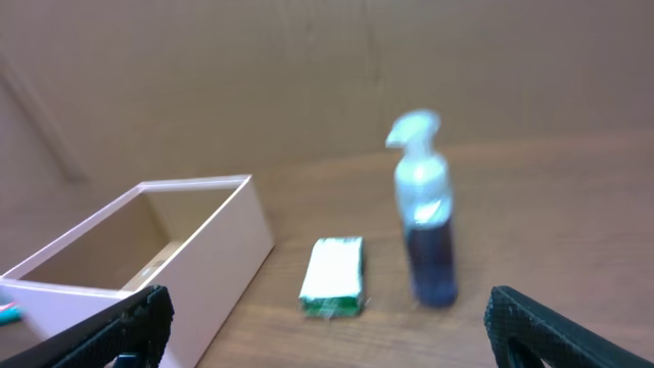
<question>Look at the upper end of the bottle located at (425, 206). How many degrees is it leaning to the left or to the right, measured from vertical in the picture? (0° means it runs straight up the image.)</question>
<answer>6 degrees left</answer>
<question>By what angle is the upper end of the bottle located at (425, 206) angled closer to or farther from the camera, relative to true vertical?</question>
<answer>5 degrees farther</answer>
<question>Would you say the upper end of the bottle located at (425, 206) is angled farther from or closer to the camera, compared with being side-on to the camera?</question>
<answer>Closer</answer>
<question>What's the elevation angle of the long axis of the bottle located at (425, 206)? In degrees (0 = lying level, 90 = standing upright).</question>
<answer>85 degrees</answer>
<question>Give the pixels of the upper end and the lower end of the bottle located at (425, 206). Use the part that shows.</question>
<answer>(415, 110) and (435, 306)</answer>
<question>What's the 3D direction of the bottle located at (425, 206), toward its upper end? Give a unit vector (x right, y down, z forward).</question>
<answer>[-0.20, -0.91, -0.37]</answer>
